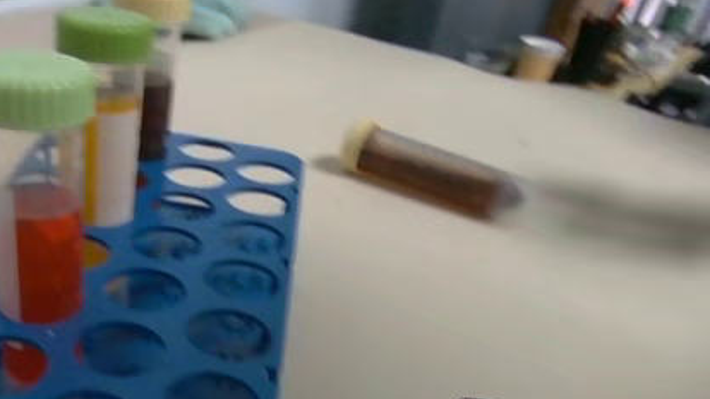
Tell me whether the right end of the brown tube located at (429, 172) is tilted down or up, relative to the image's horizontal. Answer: Down
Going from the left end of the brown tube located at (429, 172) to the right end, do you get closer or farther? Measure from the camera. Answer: Closer
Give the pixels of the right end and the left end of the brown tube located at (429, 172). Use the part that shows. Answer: (516, 204) and (345, 142)
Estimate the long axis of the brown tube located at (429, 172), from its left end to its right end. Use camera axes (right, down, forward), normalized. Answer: x=0.89, y=0.38, z=-0.24
